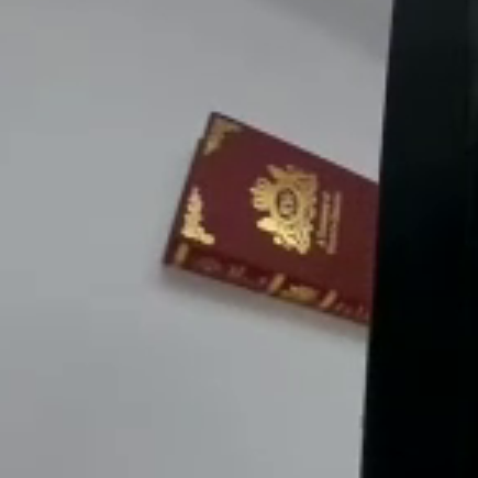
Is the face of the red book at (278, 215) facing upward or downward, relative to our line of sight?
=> upward
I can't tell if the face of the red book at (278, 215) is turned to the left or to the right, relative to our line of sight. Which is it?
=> to the right
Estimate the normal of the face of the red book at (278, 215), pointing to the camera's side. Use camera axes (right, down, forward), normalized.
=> x=0.31, y=-0.46, z=-0.83
